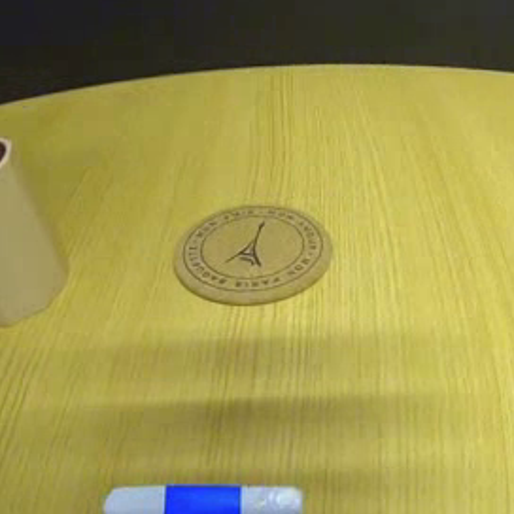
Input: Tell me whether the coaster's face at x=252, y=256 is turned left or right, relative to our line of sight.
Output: left
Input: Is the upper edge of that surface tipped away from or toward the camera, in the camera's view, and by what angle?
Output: 49 deg away
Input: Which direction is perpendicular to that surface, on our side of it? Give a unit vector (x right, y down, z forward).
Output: x=-0.15, y=-0.74, z=-0.65
